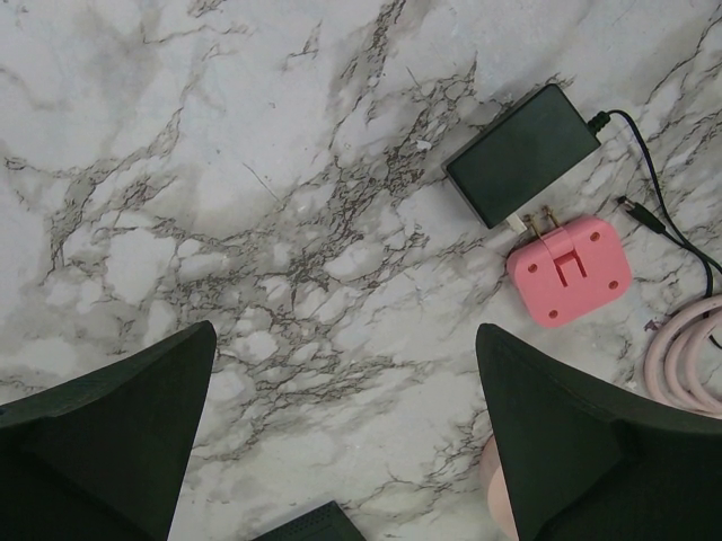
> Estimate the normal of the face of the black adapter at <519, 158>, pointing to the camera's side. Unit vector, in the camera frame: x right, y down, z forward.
[-0.09, 0.25, -0.96]
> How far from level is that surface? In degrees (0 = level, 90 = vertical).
4 degrees
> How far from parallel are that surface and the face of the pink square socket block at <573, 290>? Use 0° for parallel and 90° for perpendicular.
8 degrees
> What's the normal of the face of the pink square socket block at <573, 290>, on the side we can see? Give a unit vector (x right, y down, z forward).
[0.00, 0.34, -0.94]
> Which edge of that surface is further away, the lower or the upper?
lower
